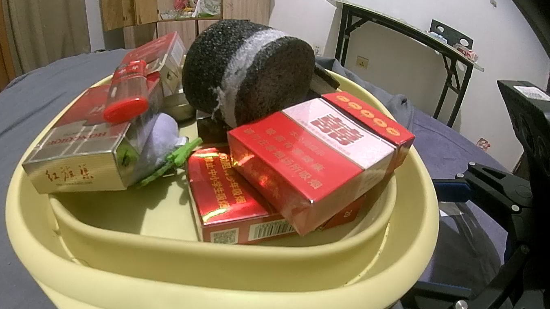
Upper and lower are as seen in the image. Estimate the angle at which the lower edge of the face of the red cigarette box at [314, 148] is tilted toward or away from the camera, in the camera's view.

52 degrees toward.

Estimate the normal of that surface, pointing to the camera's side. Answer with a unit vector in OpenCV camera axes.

x=0.11, y=-0.76, z=-0.64

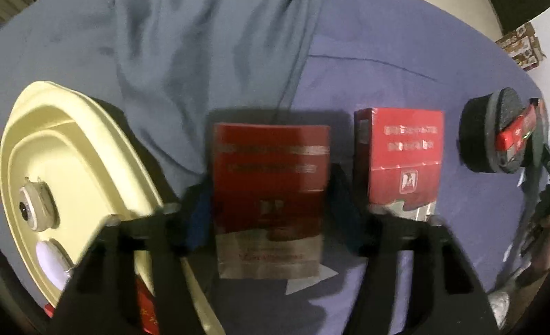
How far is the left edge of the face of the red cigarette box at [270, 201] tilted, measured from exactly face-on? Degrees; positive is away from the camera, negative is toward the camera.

-1

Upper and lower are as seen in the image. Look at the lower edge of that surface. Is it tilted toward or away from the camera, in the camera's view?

Away.

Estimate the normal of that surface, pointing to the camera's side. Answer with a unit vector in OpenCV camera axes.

x=0.04, y=0.19, z=-0.98

